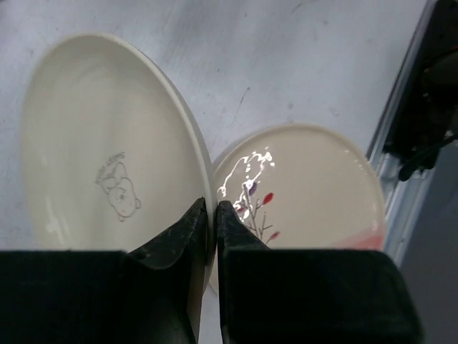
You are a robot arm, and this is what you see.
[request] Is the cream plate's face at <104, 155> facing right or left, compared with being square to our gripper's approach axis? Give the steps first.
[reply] Normal (right, down, forward): x=-0.31, y=0.20, z=-0.93
Fingers: x=0.00, y=-0.77, z=0.64
Result: Left.
